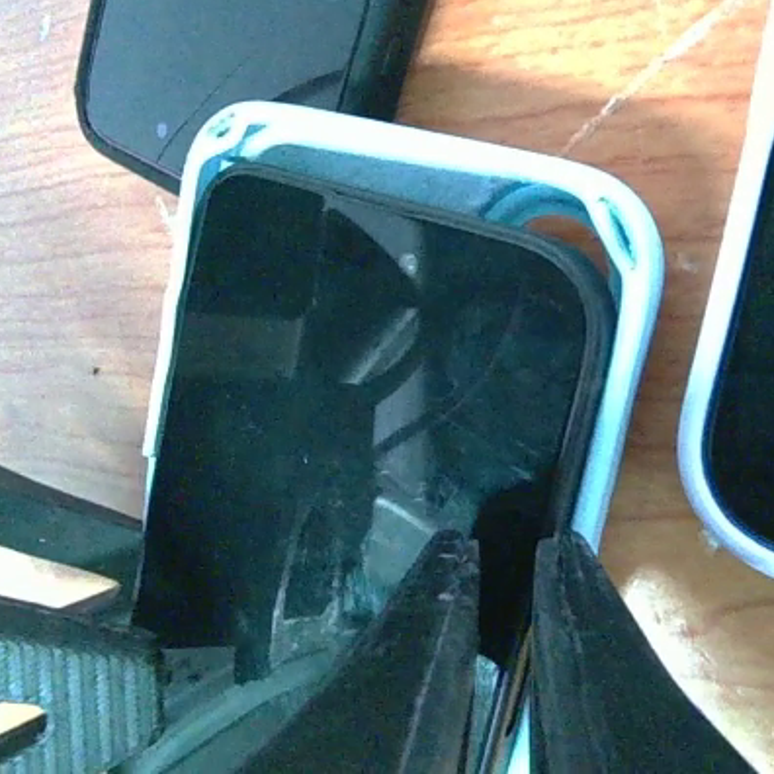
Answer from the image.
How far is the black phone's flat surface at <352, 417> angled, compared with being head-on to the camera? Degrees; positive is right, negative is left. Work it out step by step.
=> Normal (right, down, forward): x=-0.58, y=0.14, z=-0.80
Result: -39
